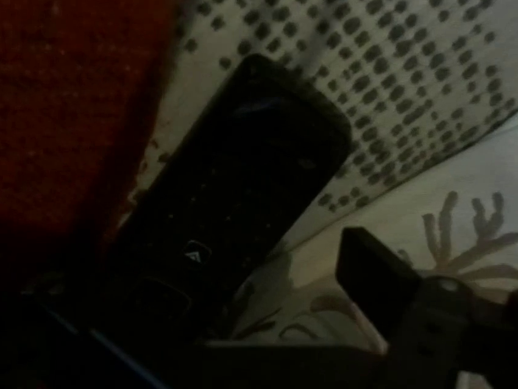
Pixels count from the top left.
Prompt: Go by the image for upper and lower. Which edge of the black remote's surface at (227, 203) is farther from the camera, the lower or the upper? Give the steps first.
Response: Normal (right, down, forward): (0.15, 0.34, -0.93)
Result: The lower edge.

